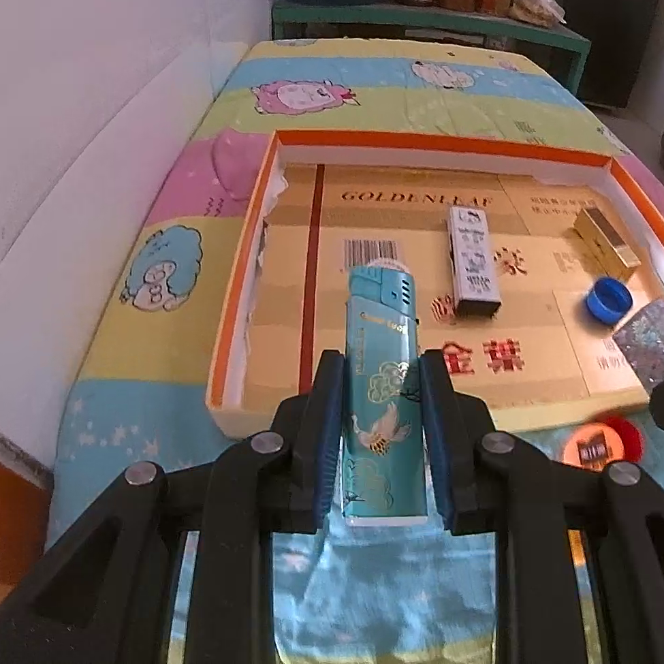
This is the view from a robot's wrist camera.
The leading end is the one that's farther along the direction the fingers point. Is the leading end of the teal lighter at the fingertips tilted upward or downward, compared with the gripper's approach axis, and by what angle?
up by 41°
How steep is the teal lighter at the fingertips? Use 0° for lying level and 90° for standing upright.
13°
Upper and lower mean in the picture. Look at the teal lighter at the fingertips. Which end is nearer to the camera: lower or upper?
lower
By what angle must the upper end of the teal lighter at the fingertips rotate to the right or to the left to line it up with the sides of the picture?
turn it right by 1°
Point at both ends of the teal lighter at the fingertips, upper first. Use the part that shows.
(379, 265) and (385, 525)
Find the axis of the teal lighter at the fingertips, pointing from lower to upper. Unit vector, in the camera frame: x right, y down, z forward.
x=0.03, y=-0.92, z=0.39
